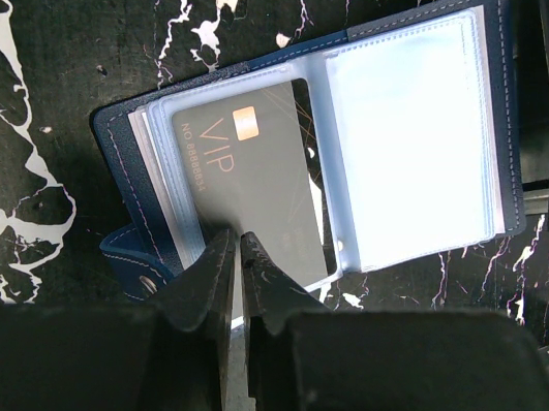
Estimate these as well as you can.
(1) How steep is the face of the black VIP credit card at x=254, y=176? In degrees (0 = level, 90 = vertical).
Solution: 4 deg.
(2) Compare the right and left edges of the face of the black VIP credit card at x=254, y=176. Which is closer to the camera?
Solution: Left.
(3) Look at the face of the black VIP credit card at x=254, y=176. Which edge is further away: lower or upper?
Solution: Lower.
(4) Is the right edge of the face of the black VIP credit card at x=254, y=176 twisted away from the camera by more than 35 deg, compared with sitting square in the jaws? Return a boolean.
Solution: False
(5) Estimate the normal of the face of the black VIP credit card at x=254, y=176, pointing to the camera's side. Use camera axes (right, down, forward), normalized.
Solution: [0.44, 0.25, -0.86]
